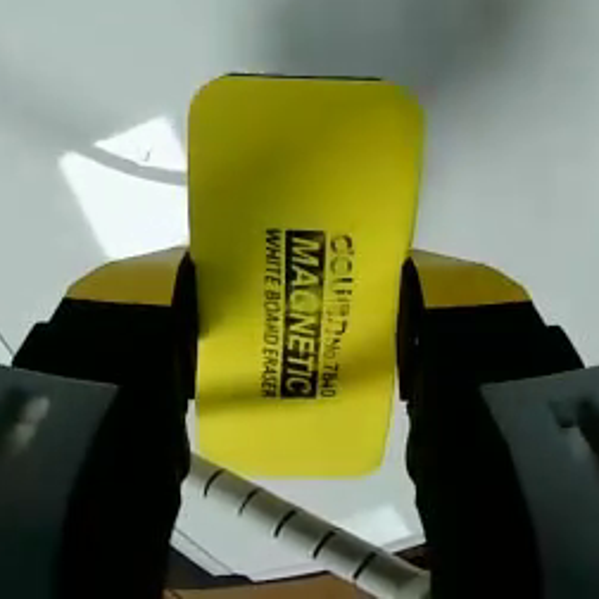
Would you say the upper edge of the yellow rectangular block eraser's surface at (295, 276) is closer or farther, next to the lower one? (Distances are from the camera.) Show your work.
Normal (right, down, forward): x=-0.01, y=0.43, z=-0.90
Result: Closer.
